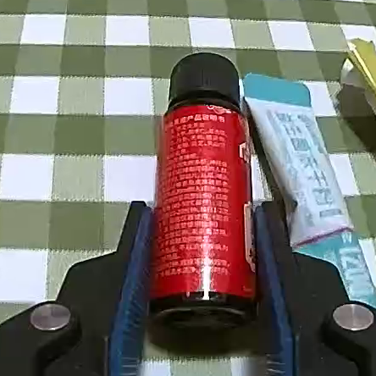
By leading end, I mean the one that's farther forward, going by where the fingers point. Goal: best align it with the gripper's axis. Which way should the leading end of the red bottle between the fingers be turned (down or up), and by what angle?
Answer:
Turn it down by 35 deg
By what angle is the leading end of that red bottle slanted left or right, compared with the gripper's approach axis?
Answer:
Right by 2 deg
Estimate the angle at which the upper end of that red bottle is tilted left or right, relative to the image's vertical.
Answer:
Right by 2 deg
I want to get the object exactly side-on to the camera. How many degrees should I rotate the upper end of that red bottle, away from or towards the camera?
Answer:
Turn it towards the camera by 31 deg
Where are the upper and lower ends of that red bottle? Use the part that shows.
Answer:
(209, 52) and (199, 332)
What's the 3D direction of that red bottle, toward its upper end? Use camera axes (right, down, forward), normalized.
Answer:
[0.05, -0.87, 0.49]
